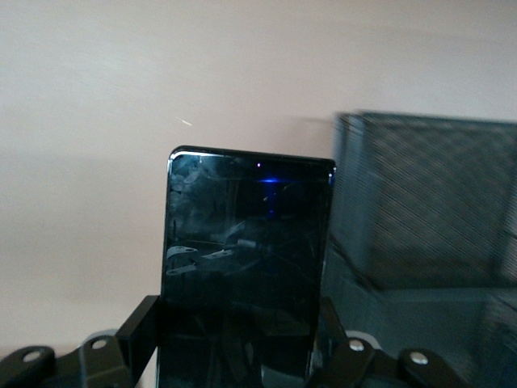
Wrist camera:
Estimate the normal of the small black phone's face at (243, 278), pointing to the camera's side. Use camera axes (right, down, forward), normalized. x=-0.05, y=0.11, z=-0.99
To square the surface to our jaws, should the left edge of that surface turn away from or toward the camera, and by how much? Turn it 3° toward the camera.
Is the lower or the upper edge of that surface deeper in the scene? Lower.
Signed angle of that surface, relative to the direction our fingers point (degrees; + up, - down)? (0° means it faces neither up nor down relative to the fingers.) 0
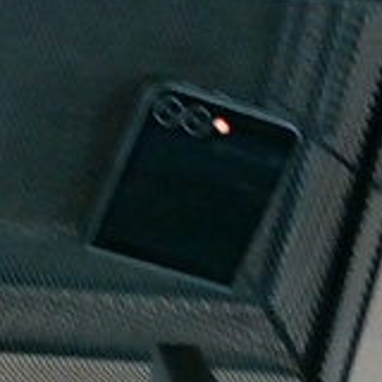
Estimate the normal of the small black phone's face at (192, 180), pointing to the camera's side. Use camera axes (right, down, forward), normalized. x=0.27, y=0.38, z=-0.88
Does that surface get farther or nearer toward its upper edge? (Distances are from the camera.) Nearer.
